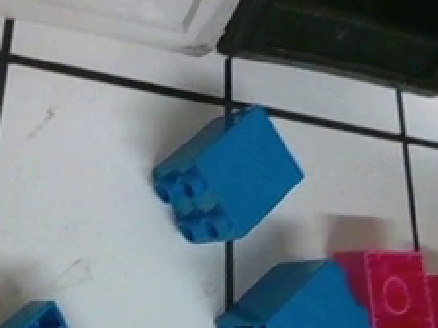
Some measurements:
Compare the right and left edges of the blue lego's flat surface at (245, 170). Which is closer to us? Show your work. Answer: Normal (right, down, forward): [0.54, -0.15, -0.83]
Result: left
